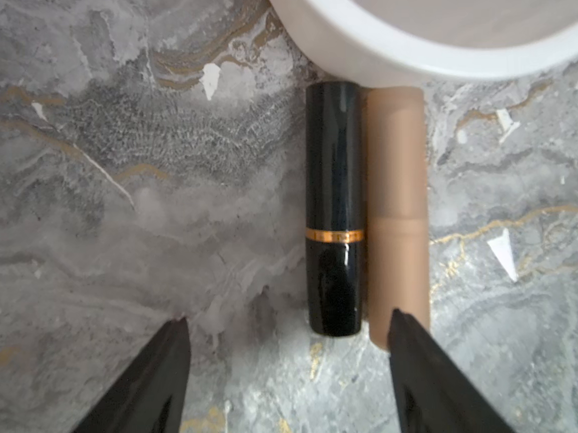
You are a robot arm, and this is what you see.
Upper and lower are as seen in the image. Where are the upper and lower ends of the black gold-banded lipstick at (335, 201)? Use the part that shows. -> (333, 81) and (337, 336)
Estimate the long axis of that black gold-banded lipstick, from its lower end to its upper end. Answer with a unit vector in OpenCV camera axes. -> [-0.01, -0.99, -0.14]
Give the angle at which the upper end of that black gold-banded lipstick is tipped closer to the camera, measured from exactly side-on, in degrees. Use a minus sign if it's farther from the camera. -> 6
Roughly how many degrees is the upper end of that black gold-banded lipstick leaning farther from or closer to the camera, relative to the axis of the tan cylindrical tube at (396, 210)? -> 1 deg farther
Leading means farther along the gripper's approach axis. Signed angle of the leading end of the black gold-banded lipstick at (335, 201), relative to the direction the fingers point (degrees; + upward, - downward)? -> 59
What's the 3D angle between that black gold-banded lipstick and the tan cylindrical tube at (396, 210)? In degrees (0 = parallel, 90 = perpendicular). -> 1 deg
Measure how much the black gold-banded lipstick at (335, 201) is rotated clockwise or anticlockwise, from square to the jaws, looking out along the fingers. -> 0 deg
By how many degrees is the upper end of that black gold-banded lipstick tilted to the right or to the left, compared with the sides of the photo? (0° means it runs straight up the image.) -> 1 deg left
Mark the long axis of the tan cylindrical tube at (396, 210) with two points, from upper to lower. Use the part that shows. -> (393, 87) and (400, 351)
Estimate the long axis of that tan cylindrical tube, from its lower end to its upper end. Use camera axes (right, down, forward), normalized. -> [-0.01, -0.99, -0.15]
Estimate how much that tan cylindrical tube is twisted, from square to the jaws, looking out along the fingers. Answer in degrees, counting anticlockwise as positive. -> 0
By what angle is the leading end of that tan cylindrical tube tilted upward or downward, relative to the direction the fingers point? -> 60 deg up
